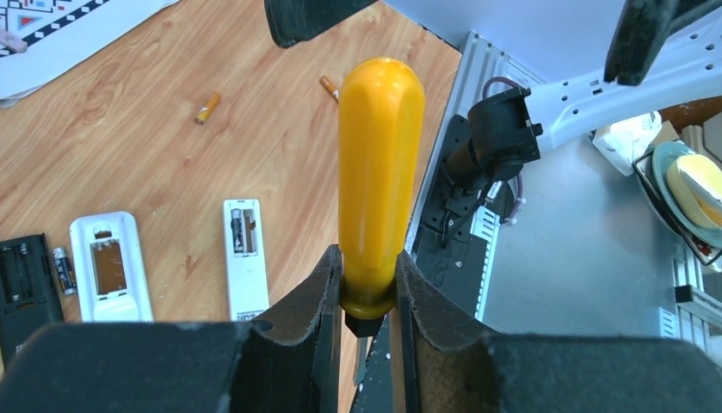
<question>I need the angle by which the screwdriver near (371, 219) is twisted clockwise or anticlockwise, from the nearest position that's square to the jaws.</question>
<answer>Clockwise by 2°</answer>
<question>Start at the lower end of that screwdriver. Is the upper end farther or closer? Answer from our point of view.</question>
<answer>Closer</answer>
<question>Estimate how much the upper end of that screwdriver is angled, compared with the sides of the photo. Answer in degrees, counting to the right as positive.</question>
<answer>4</answer>
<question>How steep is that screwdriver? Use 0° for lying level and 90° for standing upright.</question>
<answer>59°</answer>
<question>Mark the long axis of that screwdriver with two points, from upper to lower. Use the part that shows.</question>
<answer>(384, 57) and (359, 384)</answer>
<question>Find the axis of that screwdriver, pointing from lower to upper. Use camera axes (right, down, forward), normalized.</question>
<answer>x=0.03, y=-0.73, z=-0.68</answer>
